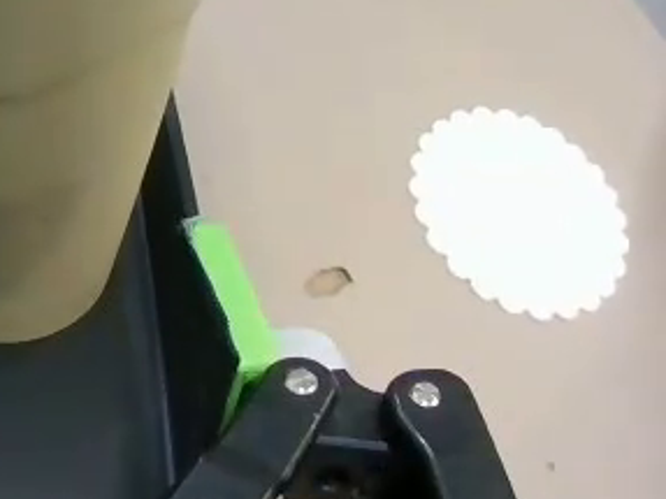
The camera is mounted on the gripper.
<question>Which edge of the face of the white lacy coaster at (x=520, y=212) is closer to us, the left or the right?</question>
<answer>left</answer>
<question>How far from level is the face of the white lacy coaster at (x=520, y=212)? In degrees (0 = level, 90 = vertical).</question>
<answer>0 degrees</answer>
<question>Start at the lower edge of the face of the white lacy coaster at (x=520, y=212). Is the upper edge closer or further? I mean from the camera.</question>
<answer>further</answer>
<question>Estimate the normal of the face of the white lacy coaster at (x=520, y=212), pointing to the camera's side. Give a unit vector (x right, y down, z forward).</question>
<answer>(0.31, -0.57, -0.76)</answer>
